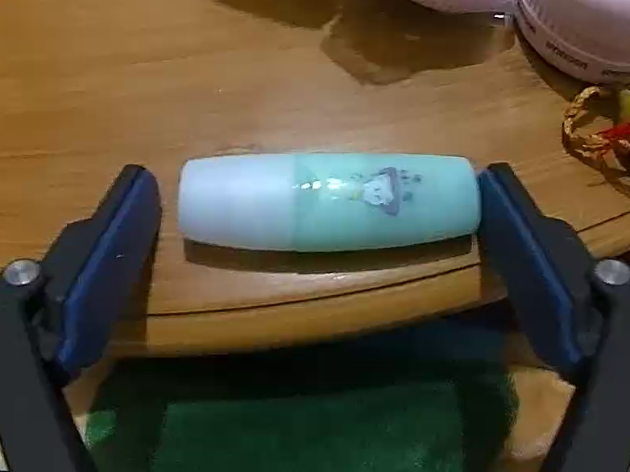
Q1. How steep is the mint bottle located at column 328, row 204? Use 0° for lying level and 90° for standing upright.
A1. 2°

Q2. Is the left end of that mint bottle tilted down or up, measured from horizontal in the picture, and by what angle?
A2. down by 2°

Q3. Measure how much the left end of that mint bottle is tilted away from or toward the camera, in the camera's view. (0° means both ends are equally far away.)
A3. toward the camera by 5°

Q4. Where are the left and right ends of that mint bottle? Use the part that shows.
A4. column 176, row 204 and column 479, row 193

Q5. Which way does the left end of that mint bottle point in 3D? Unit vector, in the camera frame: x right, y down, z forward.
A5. (-1.00, 0.03, -0.04)

